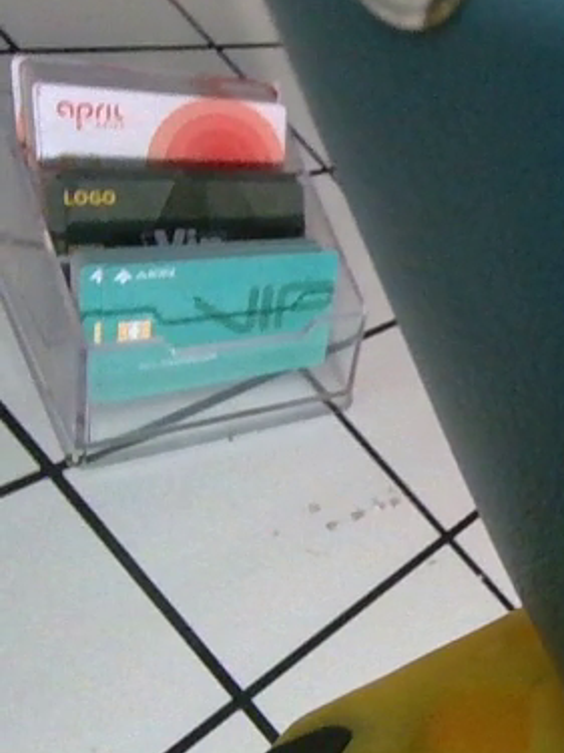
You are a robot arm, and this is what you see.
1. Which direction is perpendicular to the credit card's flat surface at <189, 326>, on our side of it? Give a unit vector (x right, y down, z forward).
[0.46, 0.49, -0.74]
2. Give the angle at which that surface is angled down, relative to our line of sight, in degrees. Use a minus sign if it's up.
30
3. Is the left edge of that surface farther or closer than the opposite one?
Closer
